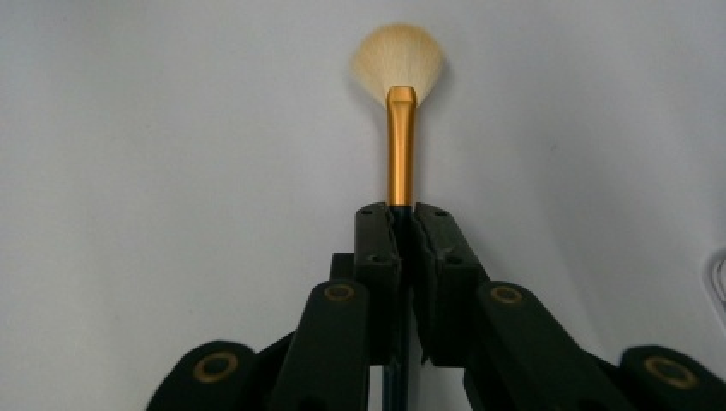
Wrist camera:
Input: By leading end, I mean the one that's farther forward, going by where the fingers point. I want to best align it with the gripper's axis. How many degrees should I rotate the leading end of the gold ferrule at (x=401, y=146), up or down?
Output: turn it down by 70°
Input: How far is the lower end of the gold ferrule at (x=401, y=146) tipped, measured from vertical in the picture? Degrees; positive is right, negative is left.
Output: 0
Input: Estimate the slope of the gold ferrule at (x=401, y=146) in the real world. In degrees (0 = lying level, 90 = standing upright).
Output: 7°
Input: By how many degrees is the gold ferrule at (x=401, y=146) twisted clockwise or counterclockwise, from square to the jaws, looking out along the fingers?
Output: 0°
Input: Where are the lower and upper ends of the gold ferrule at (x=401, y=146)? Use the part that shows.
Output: (x=400, y=204) and (x=401, y=86)
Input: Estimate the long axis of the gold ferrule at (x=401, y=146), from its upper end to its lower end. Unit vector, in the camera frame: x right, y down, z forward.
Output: (-0.01, 1.00, -0.04)
